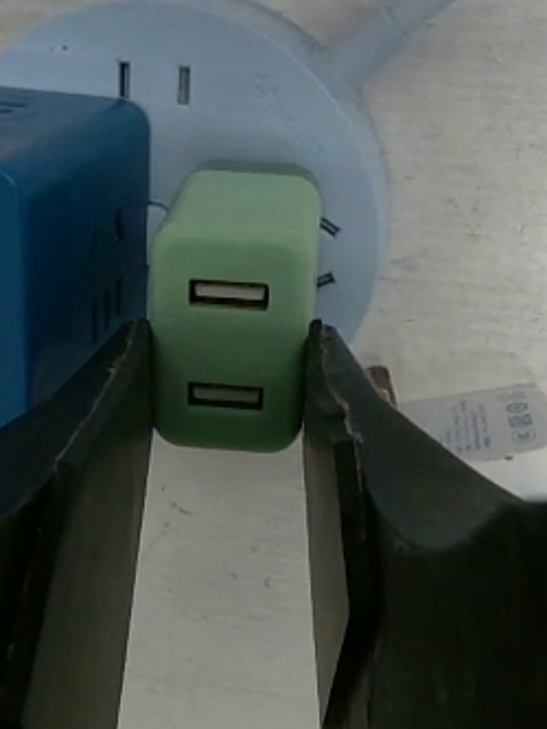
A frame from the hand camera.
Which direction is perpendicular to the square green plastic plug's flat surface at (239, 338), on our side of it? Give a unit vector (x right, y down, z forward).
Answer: [-0.06, 0.42, -0.91]
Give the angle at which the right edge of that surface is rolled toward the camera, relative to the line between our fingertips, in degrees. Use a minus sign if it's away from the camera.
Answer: 4
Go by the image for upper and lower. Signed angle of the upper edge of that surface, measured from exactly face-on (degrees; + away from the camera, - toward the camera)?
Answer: -23
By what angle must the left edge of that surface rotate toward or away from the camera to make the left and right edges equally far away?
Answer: turn it toward the camera by 6°
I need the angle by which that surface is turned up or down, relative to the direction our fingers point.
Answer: up by 33°
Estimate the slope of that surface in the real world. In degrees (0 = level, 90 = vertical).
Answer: 5°
